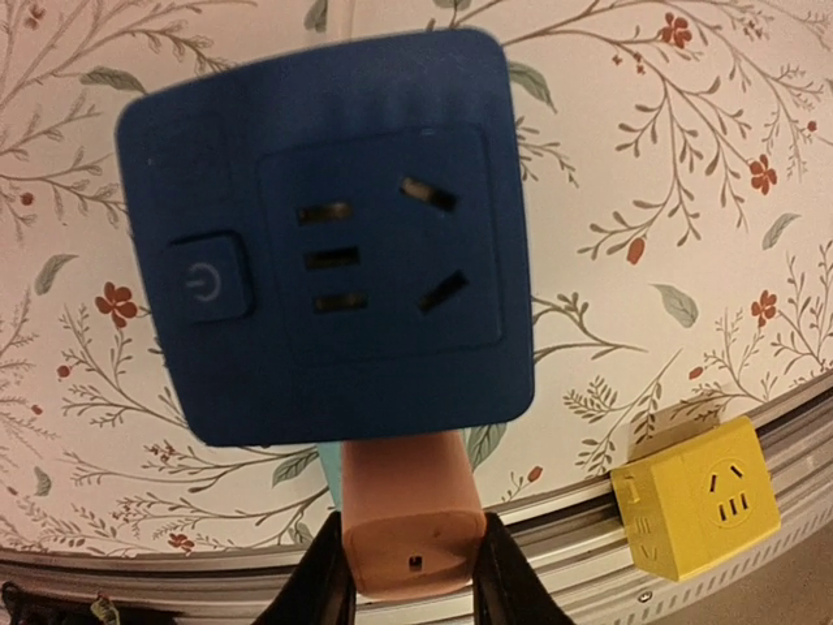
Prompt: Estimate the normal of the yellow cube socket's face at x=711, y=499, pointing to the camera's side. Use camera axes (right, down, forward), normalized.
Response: x=-0.13, y=-0.40, z=-0.91

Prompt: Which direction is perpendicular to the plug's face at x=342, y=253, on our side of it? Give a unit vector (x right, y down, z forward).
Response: x=0.05, y=0.29, z=-0.96

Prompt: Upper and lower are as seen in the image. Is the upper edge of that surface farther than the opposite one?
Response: nope

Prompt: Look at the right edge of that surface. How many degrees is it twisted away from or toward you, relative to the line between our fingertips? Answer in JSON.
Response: {"direction": "away", "degrees": 2}

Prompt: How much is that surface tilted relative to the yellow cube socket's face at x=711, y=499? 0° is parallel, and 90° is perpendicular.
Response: 42 deg

